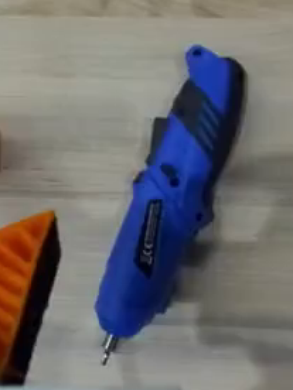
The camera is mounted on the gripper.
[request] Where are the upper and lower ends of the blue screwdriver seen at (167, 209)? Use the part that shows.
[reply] (228, 57) and (104, 364)
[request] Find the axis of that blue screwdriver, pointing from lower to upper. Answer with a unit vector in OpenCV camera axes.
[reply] [0.38, -0.93, 0.02]
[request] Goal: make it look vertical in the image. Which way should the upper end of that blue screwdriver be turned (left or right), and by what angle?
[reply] Turn it left by 22 degrees.
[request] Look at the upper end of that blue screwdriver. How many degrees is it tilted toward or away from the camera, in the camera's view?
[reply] Away by 1 degree.
